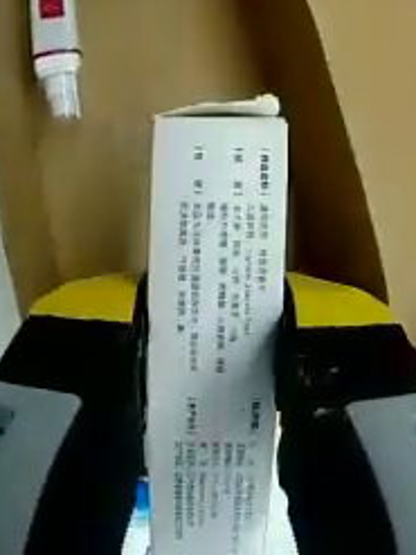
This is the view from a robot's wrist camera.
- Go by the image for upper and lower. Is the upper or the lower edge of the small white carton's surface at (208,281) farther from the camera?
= The lower edge.
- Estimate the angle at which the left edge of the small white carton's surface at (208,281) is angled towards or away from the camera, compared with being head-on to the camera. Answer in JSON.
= {"direction": "towards", "degrees": 2}
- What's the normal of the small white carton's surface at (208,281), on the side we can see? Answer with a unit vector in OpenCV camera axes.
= [0.03, 0.17, -0.98]
